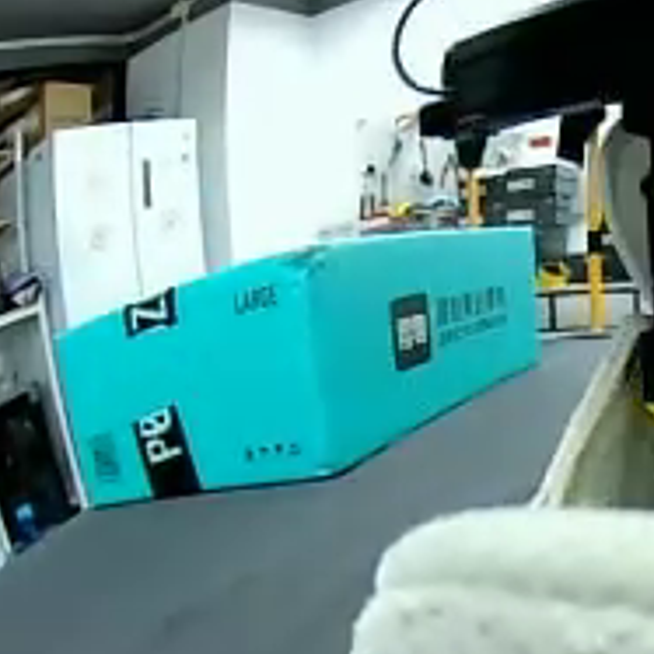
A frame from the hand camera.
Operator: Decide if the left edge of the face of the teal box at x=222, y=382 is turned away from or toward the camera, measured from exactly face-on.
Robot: away from the camera
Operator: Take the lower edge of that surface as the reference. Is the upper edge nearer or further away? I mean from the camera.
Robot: nearer
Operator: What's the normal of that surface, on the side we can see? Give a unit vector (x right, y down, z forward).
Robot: [-0.55, 0.15, -0.82]
